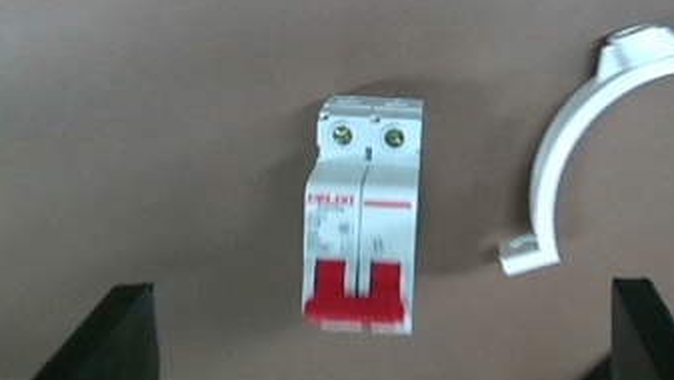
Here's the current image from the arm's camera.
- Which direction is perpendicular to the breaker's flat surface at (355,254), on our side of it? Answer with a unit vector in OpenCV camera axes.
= [-0.07, 0.08, -0.99]
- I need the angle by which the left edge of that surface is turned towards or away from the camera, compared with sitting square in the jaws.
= Towards the camera by 3 degrees
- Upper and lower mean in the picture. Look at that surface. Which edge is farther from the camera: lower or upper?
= The lower edge
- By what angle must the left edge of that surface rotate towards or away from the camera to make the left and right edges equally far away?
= Turn it towards the camera by 3 degrees
